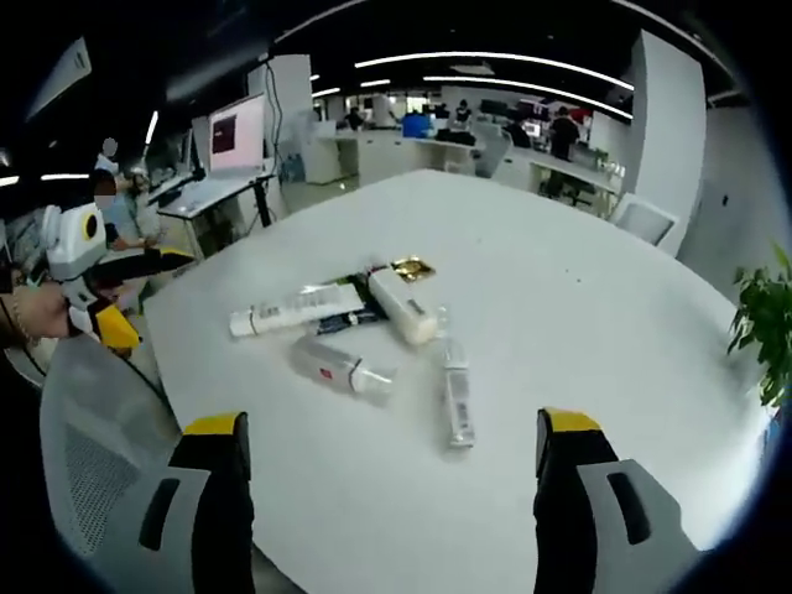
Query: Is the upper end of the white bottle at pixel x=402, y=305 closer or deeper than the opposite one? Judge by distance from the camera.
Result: deeper
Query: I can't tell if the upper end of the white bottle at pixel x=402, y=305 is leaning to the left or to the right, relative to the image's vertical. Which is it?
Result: left
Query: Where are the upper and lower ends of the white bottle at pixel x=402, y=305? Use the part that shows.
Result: x=374, y=271 and x=430, y=340
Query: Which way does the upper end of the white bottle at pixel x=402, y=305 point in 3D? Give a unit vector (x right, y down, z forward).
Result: [-0.49, -0.60, 0.63]
